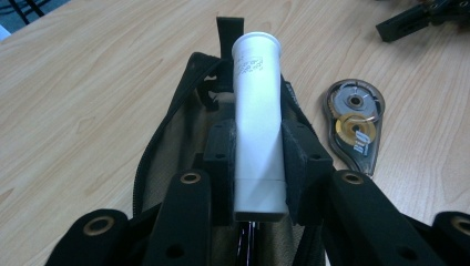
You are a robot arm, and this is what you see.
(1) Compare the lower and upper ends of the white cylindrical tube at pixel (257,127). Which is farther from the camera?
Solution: The upper end.
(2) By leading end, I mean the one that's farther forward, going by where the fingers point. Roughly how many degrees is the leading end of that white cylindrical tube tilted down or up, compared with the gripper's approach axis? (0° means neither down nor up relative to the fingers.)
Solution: Up by 47°.
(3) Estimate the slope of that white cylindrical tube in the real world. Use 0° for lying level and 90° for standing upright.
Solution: 5°.
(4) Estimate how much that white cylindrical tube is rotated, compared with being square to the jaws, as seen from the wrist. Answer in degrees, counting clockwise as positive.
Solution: 0
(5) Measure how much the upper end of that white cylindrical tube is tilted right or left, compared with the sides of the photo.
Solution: Left by 3°.
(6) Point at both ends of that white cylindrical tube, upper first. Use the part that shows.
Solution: (252,32) and (262,221)
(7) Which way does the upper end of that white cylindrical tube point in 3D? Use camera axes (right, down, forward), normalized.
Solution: [-0.01, -0.91, 0.42]
